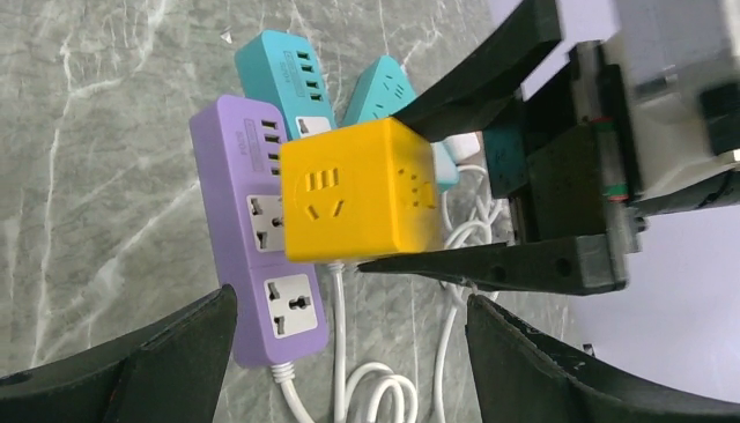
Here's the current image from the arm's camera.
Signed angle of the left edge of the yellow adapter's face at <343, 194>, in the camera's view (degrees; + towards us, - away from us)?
-30
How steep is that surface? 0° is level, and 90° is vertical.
78°
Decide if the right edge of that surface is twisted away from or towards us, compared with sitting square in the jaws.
Towards
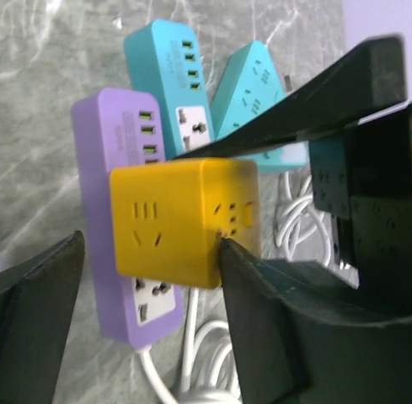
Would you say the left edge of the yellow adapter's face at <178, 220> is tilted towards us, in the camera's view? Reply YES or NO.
NO
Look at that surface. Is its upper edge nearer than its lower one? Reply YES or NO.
YES
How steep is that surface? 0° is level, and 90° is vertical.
84°
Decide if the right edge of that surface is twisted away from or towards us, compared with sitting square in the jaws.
Towards
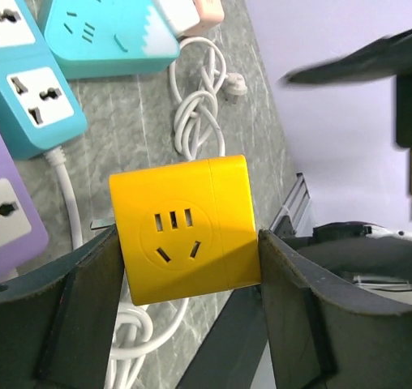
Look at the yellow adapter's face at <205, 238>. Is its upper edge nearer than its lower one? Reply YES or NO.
YES
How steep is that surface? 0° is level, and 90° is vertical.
55°
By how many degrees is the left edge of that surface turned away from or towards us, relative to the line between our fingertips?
4° towards
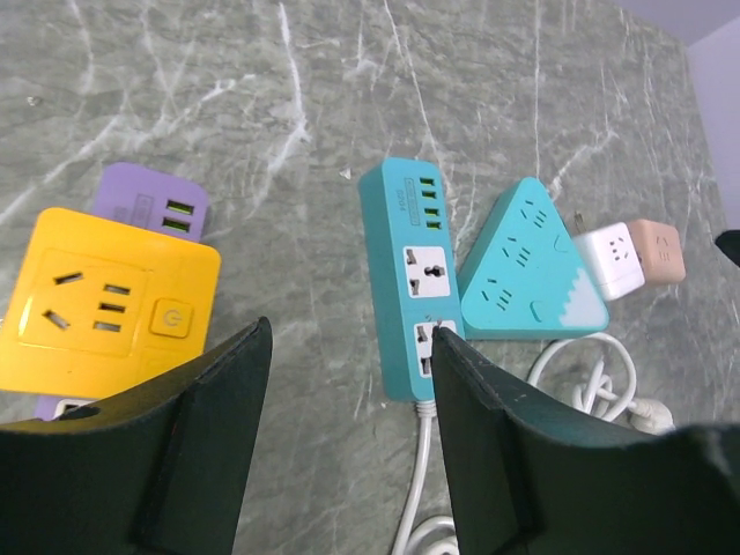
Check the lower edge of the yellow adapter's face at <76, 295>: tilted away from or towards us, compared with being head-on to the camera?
Towards
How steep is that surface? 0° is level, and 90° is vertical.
1°
